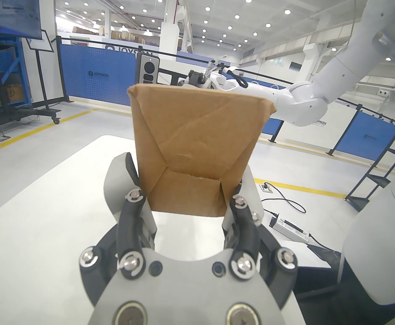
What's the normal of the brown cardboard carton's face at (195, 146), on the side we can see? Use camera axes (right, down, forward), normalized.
(0.03, 0.49, -0.87)
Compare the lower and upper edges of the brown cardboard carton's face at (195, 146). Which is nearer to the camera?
Upper.
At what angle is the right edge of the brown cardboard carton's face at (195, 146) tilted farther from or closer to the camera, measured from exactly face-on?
1° farther.
